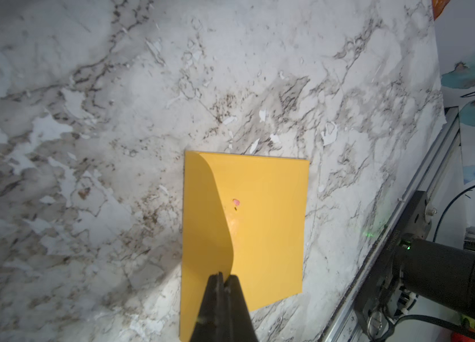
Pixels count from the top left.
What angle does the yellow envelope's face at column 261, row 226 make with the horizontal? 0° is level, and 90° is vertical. 1°
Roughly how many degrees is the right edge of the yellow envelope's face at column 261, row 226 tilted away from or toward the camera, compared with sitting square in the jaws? 29° away from the camera
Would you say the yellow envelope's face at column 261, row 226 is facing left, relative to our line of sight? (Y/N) N
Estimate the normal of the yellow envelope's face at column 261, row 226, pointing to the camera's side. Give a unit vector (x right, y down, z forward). [0.57, 0.05, -0.82]
